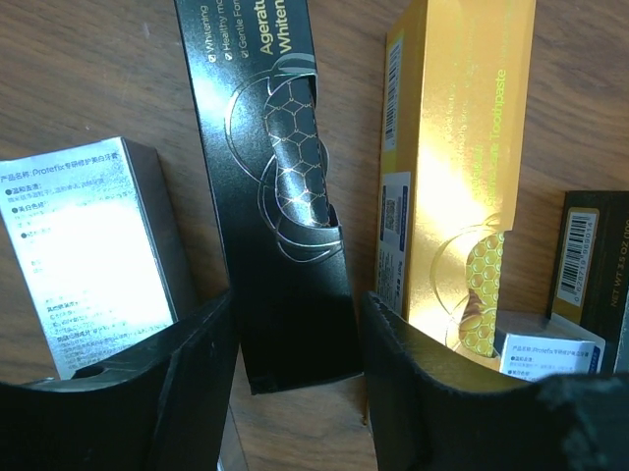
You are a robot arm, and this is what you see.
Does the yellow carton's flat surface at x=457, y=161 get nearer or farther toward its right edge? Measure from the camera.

Farther

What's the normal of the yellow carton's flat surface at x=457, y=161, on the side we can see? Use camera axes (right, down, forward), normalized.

x=0.10, y=0.12, z=-0.99

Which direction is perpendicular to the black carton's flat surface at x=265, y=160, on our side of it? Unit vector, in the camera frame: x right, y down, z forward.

x=0.07, y=0.12, z=-0.99

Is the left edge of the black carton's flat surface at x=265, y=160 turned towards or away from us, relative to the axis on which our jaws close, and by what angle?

4° towards

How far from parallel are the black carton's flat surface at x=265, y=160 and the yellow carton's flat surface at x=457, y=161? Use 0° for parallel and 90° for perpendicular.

2°

